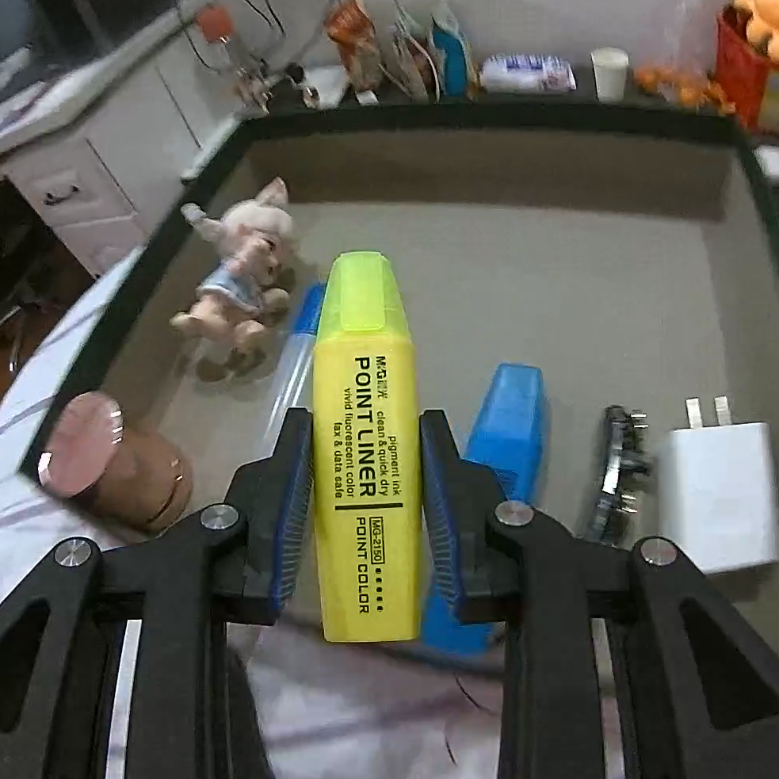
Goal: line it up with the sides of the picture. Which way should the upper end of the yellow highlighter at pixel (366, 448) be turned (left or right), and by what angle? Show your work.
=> Ends: upper (363, 251); lower (370, 643)
Result: Turn it right by 1 deg.
